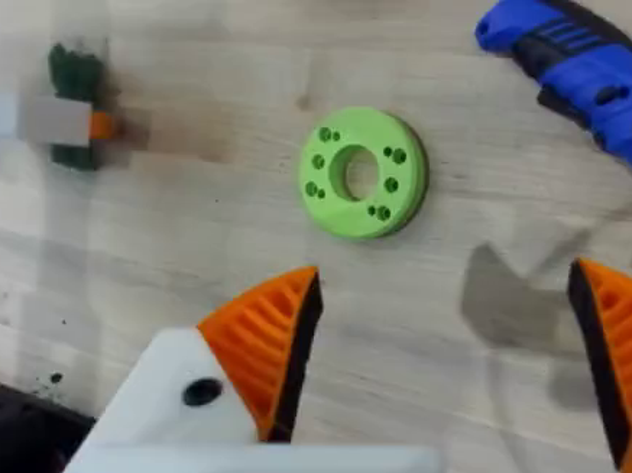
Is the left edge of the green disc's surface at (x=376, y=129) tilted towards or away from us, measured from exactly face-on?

away

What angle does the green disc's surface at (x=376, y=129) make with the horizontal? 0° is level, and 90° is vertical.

0°

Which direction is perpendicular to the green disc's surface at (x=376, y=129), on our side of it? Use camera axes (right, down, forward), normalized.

[-0.53, 0.02, -0.85]

